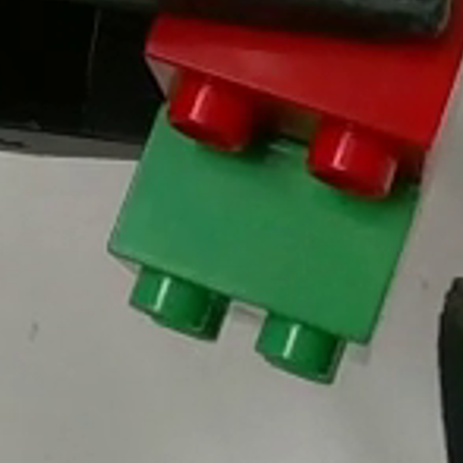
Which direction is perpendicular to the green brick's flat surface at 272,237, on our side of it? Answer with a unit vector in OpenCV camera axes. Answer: (-0.16, -0.06, -0.98)
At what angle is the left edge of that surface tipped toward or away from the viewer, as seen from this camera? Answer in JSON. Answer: {"direction": "away", "degrees": 8}
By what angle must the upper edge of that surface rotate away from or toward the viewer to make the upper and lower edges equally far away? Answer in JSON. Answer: {"turn": "toward", "degrees": 3}
